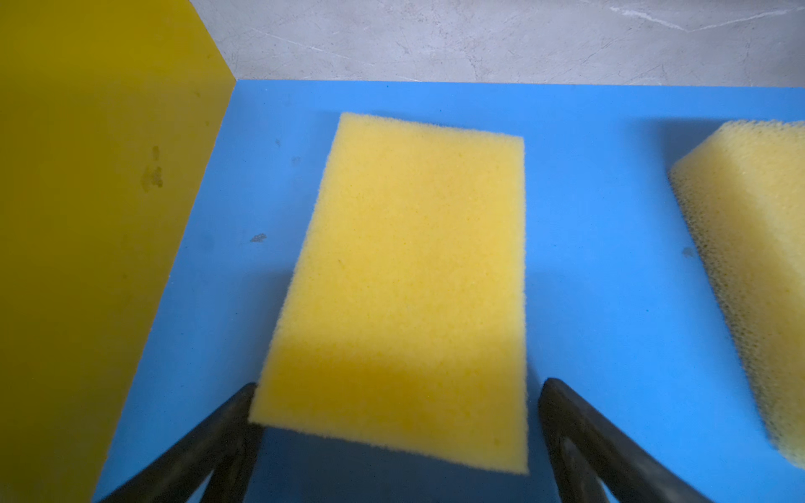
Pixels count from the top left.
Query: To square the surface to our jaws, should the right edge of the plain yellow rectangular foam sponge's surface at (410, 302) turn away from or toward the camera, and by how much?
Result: 0 degrees.
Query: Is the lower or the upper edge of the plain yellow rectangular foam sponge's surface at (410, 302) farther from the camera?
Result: Upper.
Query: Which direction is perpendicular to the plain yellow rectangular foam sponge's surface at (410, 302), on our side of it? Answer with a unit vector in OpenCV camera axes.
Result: x=0.00, y=-0.35, z=-0.94
